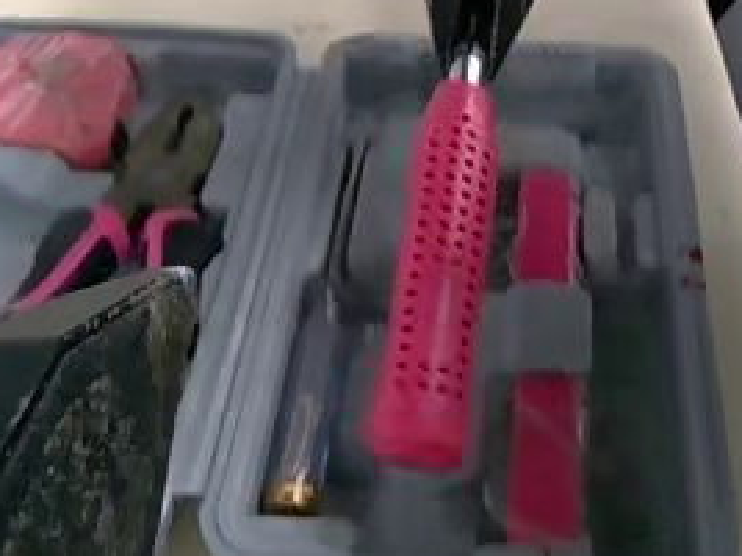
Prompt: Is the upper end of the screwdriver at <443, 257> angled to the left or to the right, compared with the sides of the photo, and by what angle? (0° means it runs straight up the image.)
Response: 7° to the right

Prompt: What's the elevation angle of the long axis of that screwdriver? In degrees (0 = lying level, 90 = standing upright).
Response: 3°

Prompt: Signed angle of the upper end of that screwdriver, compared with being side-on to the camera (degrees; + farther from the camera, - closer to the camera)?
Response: 38

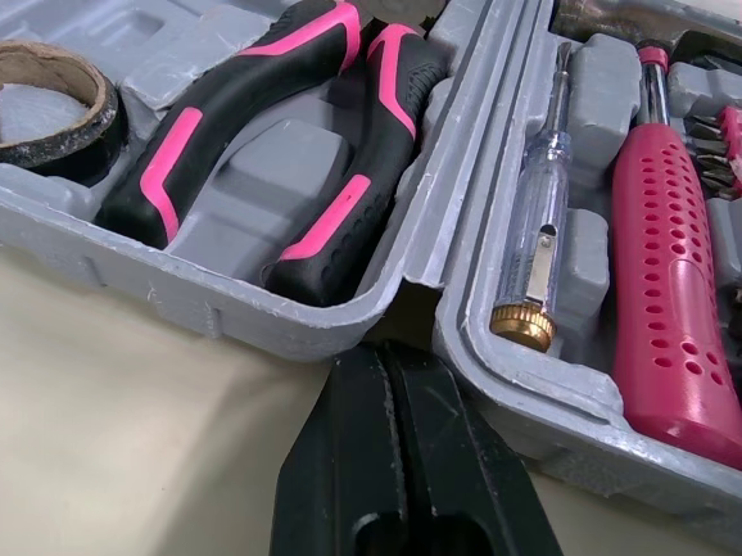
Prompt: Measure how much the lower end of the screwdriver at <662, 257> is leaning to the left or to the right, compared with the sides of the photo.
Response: 5° to the right

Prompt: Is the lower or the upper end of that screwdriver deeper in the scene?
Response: the upper end

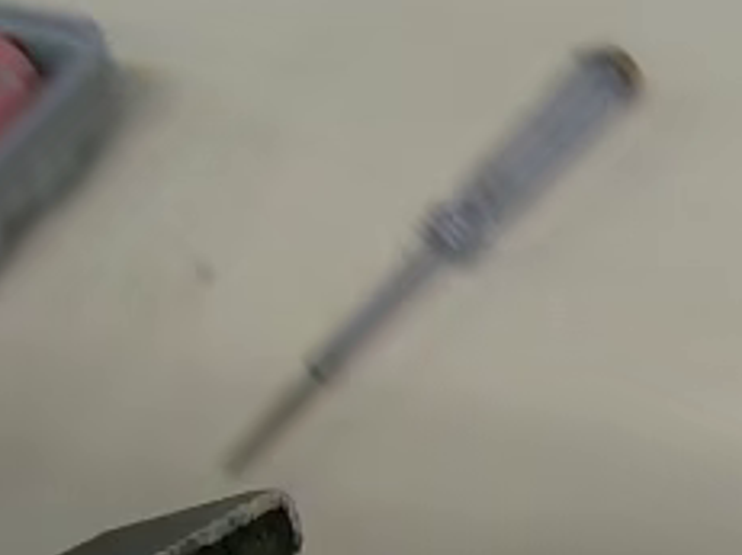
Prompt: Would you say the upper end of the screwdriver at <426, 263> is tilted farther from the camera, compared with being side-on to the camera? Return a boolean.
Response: true

